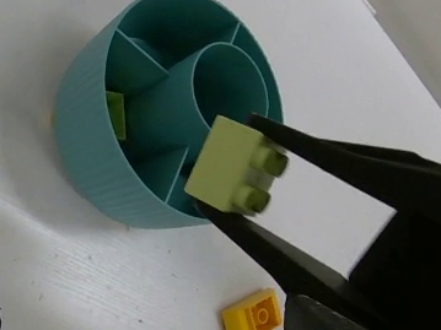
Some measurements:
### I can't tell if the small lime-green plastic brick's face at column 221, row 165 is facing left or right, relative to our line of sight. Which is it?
Left

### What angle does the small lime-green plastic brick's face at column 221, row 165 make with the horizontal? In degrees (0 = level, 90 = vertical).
68°

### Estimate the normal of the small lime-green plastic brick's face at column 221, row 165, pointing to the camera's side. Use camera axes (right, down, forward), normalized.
[-0.44, -0.19, -0.88]

